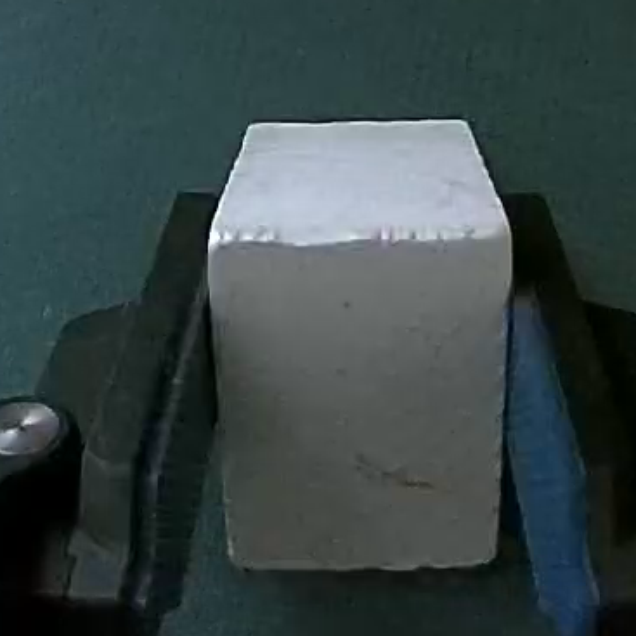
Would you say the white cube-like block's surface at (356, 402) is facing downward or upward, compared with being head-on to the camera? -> Downward.
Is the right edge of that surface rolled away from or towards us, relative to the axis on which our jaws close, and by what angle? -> Away from us by 1 degree.
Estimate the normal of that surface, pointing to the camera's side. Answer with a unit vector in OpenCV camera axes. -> x=-0.01, y=0.40, z=-0.92
